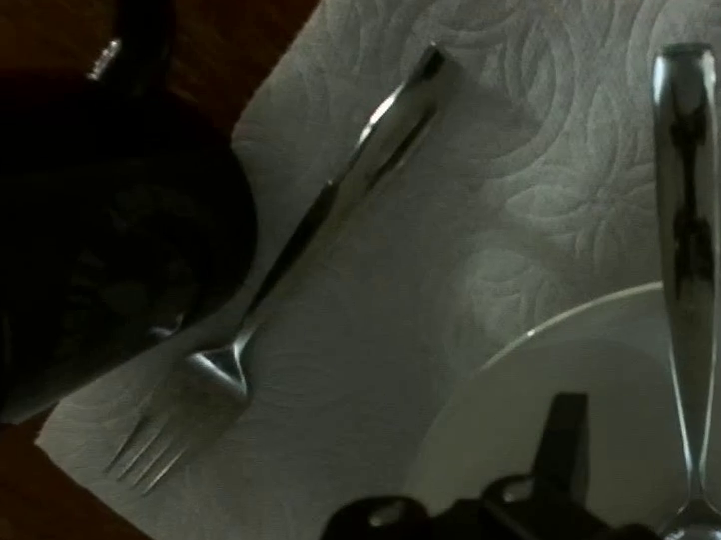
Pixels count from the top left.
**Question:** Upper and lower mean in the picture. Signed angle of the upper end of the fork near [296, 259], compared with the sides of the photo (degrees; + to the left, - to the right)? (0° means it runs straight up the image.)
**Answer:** -36

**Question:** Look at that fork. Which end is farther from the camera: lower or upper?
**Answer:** lower

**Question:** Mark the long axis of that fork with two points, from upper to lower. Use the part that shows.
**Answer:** [444, 53] and [132, 488]

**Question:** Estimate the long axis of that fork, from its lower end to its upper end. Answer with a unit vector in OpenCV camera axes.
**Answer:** (0.53, -0.74, -0.41)

